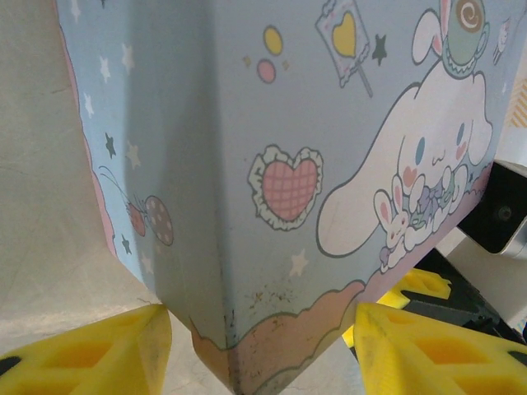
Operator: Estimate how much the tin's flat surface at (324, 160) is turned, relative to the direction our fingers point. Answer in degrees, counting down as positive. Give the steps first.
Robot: Normal (right, down, forward): [0.66, 0.26, -0.71]
Fingers: [-0.02, -0.44, 0.90]
Result: -6
